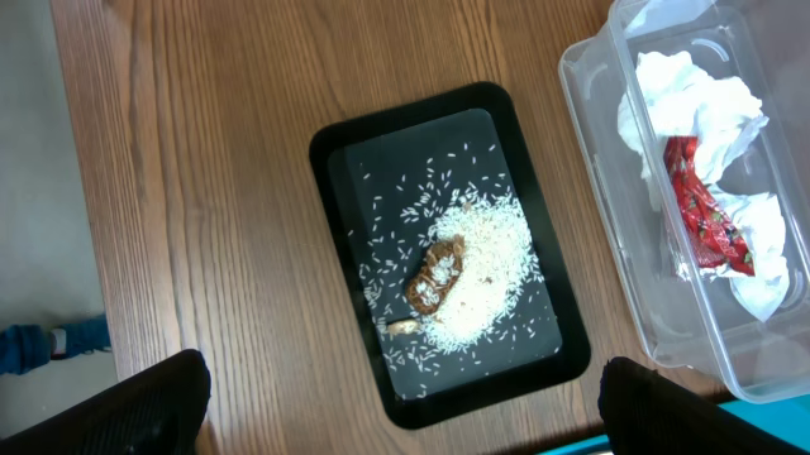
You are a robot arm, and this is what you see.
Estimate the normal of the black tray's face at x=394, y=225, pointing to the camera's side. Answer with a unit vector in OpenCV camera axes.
(0.00, -0.05, -1.00)
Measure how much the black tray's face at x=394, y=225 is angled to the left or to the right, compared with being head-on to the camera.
Left by 1 deg
